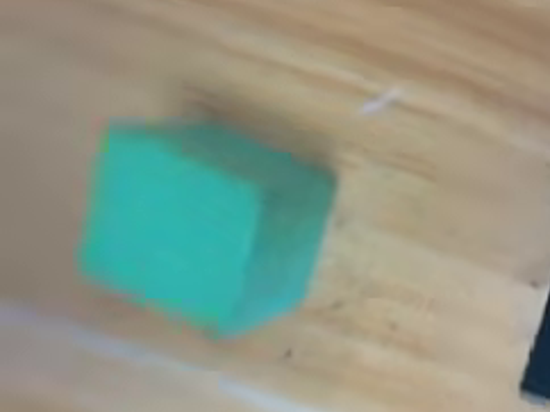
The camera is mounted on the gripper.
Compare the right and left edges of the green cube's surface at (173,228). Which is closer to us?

right

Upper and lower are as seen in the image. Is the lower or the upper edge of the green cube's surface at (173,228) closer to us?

upper

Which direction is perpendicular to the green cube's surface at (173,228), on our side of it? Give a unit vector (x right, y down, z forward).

x=-0.46, y=0.11, z=-0.88

